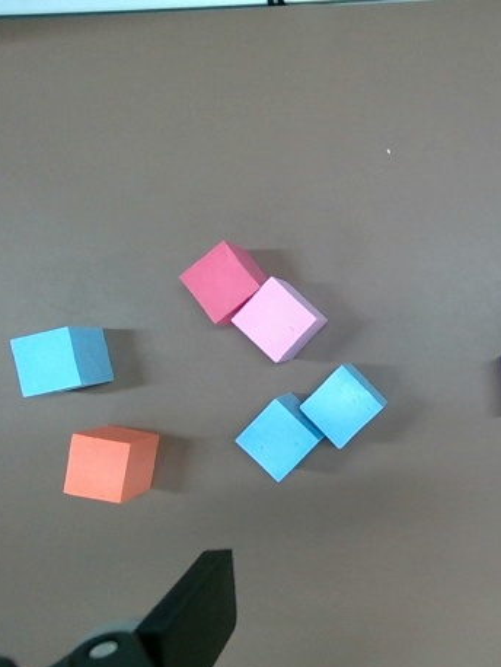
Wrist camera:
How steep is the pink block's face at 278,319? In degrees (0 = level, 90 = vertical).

1°

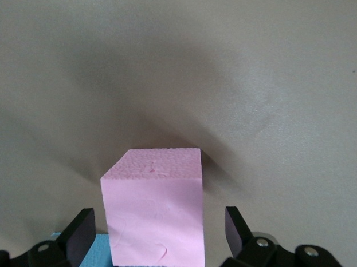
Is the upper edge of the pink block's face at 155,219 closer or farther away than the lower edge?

closer

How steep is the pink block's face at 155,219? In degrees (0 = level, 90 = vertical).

0°

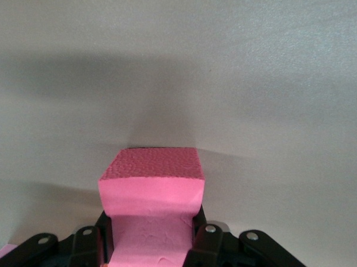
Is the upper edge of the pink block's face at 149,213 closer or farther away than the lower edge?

closer

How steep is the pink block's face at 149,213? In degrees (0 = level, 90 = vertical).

9°

